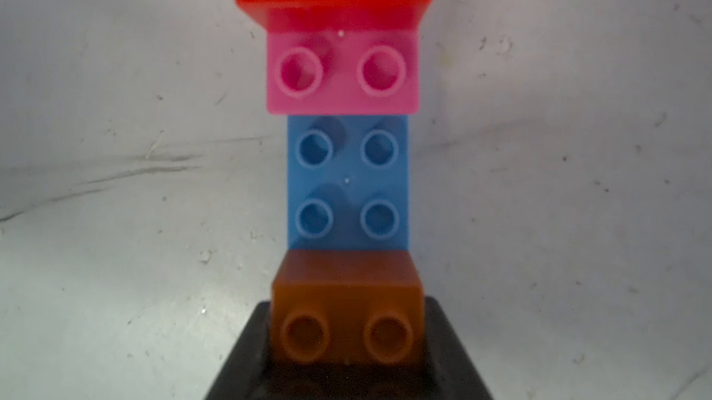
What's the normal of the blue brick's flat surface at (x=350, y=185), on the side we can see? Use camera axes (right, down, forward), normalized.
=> (-0.03, 0.23, -0.97)
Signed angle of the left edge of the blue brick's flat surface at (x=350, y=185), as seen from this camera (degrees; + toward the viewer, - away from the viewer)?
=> -2
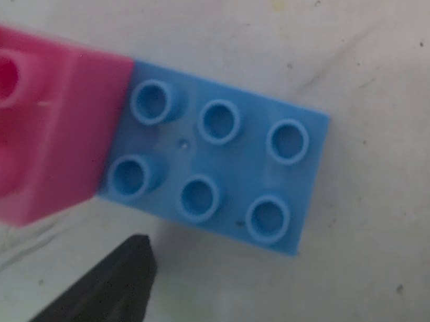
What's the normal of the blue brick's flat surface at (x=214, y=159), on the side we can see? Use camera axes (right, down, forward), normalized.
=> (-0.29, 0.15, -0.95)
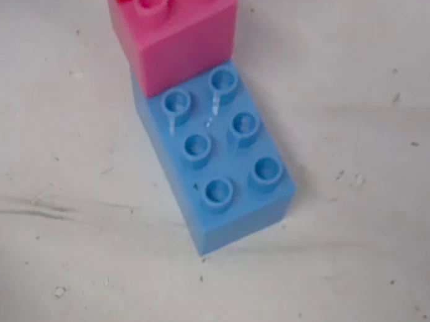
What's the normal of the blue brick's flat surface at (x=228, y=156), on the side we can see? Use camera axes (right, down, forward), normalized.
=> (0.05, -0.52, -0.85)
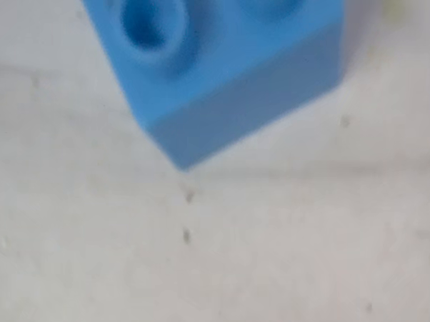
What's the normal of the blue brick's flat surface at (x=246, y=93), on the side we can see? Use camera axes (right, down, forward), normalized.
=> (0.39, 0.85, -0.35)
